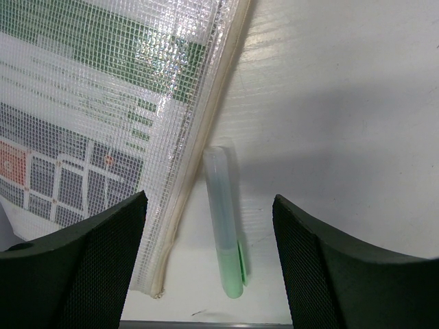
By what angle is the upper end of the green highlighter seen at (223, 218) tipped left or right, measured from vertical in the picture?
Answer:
9 degrees left
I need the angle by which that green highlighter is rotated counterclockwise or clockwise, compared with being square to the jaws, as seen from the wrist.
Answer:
11 degrees counterclockwise
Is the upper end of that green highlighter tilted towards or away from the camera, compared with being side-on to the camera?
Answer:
towards
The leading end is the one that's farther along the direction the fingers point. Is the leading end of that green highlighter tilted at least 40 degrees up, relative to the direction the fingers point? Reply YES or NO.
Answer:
YES
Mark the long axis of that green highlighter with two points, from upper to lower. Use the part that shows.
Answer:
(212, 147) and (235, 297)
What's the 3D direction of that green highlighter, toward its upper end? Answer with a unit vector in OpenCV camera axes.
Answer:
[-0.15, -0.96, -0.23]
